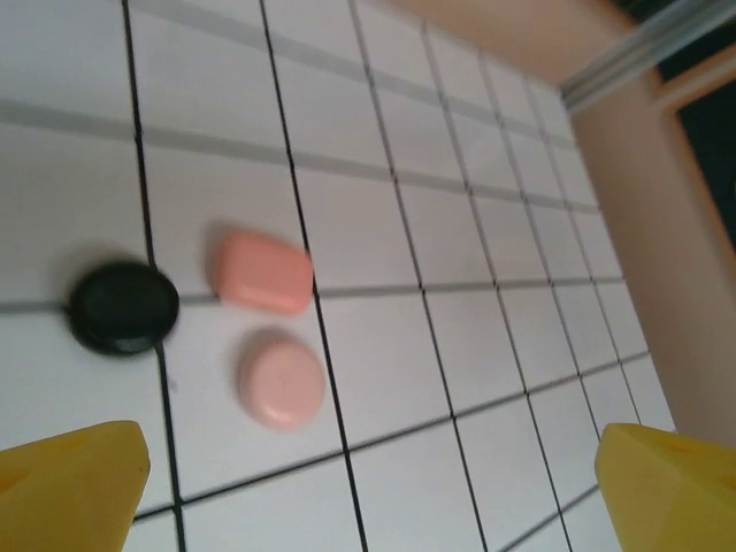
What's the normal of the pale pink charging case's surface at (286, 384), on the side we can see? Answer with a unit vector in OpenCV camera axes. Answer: [0.61, -0.35, -0.71]
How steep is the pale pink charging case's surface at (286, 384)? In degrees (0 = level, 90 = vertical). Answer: 3 degrees
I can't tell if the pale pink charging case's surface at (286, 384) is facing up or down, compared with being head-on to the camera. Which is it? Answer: up
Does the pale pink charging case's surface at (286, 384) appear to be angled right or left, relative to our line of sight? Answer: right
